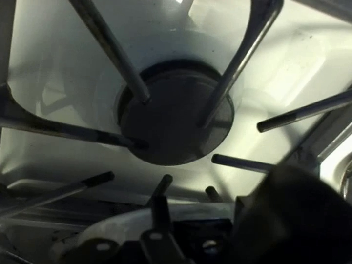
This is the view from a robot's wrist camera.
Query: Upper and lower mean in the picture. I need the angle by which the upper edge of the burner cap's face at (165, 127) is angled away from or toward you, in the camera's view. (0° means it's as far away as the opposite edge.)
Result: 28 degrees toward
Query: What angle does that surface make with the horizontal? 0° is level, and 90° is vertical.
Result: 12 degrees
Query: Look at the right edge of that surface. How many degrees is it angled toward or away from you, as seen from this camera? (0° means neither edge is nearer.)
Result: 15 degrees away
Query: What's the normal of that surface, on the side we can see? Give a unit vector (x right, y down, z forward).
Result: (0.25, 0.47, -0.85)
